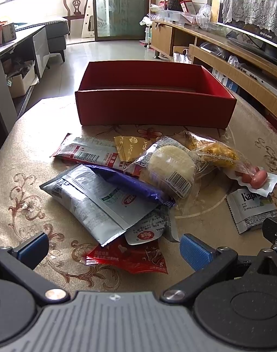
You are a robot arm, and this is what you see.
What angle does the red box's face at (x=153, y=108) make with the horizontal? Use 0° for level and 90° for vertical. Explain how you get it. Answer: Normal (right, down, forward): x=0.07, y=0.76, z=-0.64
Up: x=0.07, y=-0.64, z=-0.76
Result: 90°
